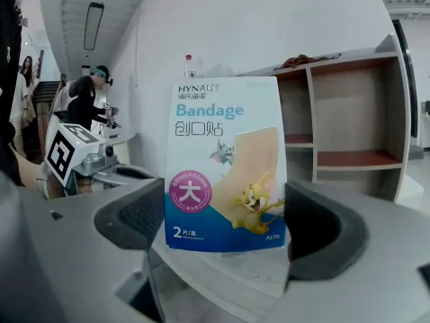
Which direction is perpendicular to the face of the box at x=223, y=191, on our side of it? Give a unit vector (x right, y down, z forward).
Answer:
x=0.07, y=0.04, z=-1.00
